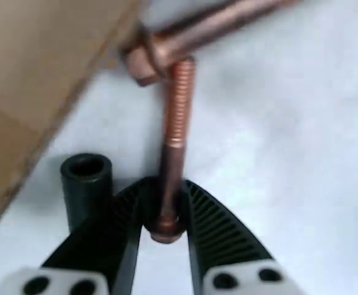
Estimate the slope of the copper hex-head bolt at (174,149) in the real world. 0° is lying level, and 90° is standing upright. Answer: 12 deg.
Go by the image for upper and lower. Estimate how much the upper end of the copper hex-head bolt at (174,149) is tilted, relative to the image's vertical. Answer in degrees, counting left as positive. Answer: -6
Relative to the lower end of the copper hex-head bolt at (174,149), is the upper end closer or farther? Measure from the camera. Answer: Closer.
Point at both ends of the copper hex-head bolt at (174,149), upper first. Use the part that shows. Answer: (184,56) and (164,242)
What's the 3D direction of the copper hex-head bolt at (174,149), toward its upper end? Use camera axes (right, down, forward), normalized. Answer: [0.11, -0.94, -0.31]
